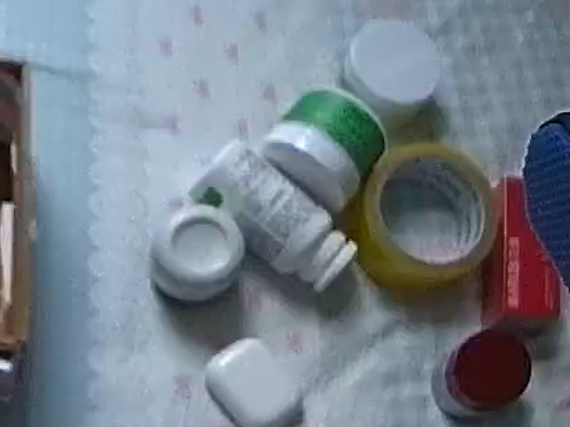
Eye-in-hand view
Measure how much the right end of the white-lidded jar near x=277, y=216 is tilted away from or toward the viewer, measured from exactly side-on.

4° away.

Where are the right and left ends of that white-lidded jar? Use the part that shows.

x=339, y=276 and x=215, y=156

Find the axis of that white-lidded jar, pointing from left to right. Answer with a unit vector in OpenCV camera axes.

[0.71, 0.70, 0.08]

